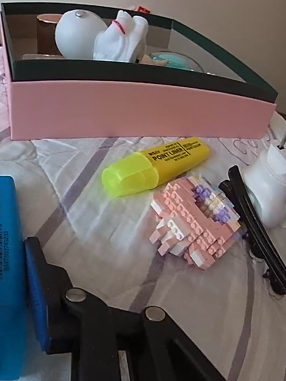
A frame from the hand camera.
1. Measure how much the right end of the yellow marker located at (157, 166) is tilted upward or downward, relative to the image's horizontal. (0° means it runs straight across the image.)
23° upward
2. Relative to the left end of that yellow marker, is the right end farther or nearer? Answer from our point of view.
farther
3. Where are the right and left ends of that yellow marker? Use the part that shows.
(208, 143) and (103, 188)
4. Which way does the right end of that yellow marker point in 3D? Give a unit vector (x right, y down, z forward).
[0.69, -0.30, 0.66]
